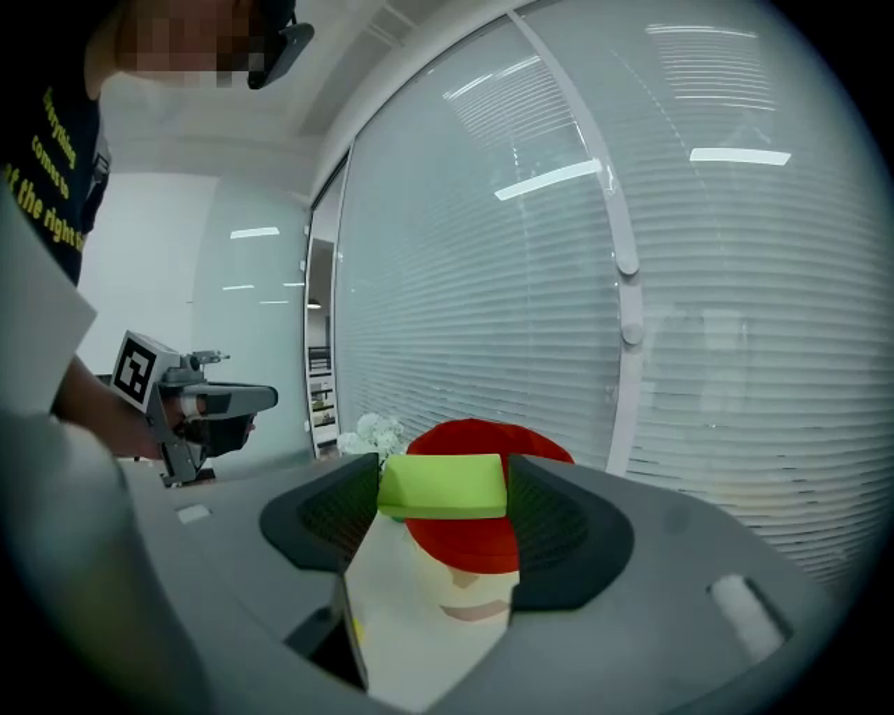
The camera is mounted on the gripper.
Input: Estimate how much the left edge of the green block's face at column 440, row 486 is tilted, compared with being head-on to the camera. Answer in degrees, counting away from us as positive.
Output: 4
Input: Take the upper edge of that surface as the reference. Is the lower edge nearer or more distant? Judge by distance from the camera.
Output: nearer
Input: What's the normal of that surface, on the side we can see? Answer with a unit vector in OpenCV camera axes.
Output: x=-0.04, y=-0.74, z=-0.67
